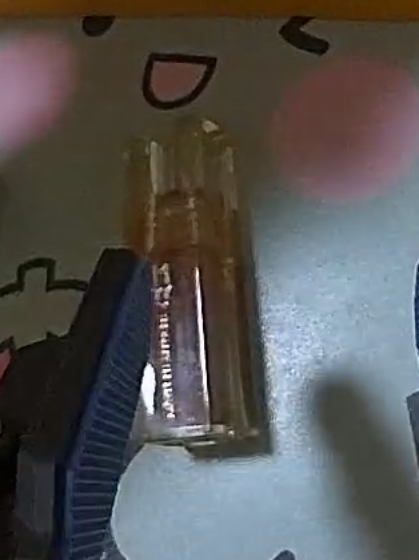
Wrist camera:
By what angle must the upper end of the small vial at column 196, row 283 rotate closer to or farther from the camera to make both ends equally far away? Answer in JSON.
{"turn": "closer", "degrees": 14}
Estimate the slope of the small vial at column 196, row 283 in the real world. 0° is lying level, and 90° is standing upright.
4°
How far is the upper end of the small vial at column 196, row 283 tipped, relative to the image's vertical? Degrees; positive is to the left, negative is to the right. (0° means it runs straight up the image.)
7
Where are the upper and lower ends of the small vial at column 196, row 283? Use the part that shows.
column 179, row 117 and column 217, row 447
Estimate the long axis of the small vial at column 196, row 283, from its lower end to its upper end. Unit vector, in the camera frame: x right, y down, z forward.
(-0.11, -0.97, 0.23)
